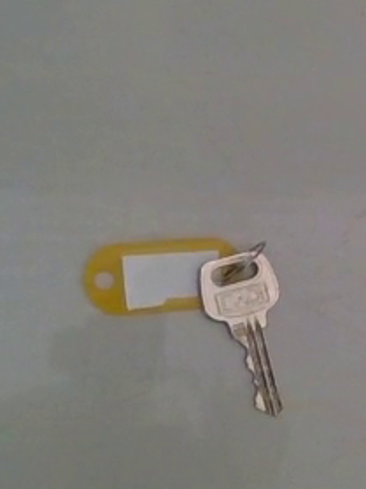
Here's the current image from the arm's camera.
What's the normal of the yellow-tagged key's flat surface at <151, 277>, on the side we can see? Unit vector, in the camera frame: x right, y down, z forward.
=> (0.11, -0.10, -0.99)
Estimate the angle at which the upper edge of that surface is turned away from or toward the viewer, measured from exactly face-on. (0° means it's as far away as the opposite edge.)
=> away from the viewer by 3 degrees
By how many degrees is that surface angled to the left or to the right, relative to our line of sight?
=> to the right by 4 degrees
